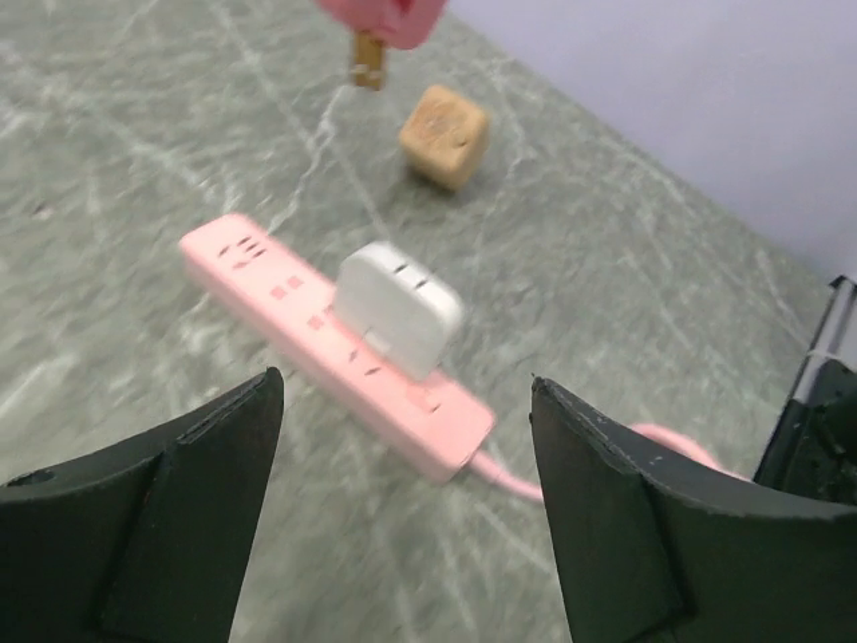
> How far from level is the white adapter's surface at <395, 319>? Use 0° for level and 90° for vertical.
89°
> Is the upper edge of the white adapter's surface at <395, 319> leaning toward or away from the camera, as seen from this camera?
toward
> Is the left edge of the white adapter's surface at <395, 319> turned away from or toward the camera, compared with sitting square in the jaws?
away
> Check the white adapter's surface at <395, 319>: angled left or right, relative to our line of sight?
left
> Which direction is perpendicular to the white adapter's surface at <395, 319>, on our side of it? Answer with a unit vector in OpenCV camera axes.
(-0.54, 0.49, -0.68)
